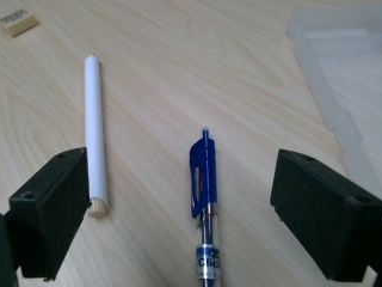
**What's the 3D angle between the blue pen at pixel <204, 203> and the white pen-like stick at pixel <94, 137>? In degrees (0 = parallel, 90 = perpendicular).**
13°

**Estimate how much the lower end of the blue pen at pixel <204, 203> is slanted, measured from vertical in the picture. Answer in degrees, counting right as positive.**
3

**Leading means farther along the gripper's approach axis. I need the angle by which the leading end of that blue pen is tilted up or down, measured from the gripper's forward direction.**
Up by 40°

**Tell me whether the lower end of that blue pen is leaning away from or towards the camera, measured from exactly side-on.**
Towards

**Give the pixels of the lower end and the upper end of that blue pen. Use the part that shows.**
<208, 286> and <200, 129>

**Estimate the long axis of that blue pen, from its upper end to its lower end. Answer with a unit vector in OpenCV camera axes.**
x=0.02, y=0.84, z=-0.54

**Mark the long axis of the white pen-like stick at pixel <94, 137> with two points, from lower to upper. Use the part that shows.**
<99, 218> and <90, 55>

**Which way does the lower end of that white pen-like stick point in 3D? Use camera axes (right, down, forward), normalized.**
x=0.25, y=0.80, z=-0.55

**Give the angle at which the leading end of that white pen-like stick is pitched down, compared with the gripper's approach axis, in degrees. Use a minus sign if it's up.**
-36

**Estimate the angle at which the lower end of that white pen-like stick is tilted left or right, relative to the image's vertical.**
Right by 3°

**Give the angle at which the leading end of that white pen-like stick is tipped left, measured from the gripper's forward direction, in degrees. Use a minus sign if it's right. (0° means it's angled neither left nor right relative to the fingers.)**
12

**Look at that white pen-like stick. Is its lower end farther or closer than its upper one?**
Closer

